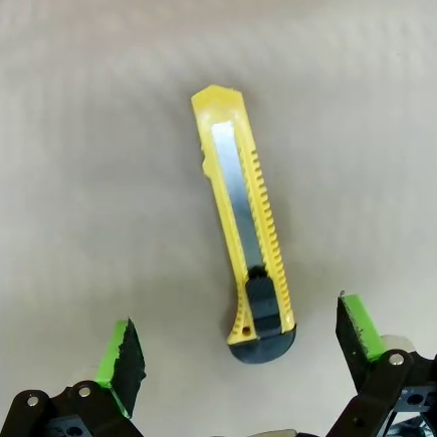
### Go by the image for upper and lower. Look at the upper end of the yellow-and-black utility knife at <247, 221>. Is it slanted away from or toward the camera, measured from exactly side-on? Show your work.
Ends: upper <216, 84>; lower <276, 360>
Axis, lower to upper (right, down, forward): x=-0.22, y=-0.95, z=-0.23
Result: Toward

